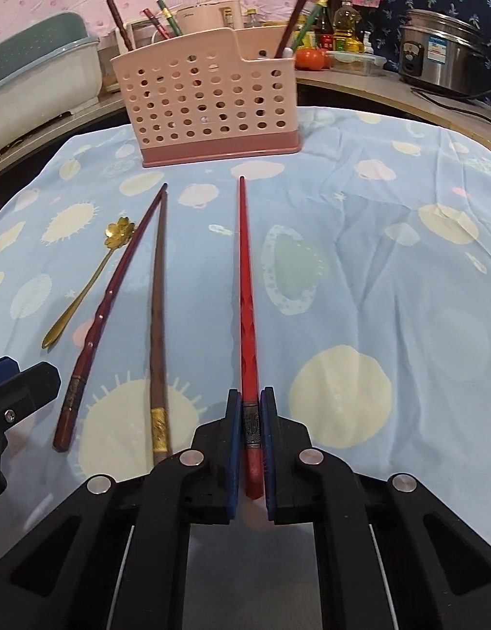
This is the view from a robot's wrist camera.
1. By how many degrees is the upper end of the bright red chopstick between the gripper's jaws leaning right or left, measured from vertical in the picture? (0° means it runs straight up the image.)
2 deg left.
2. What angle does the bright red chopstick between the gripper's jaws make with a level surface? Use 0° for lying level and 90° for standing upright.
2 deg.
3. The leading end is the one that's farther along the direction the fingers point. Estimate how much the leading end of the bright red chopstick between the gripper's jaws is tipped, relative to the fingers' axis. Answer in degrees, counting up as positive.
38
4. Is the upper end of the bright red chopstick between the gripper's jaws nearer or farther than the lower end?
Farther.
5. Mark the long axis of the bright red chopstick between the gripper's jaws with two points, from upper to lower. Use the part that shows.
x=241, y=177 and x=255, y=498
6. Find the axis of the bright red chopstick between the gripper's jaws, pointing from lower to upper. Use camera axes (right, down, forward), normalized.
[-0.03, -0.78, 0.63]
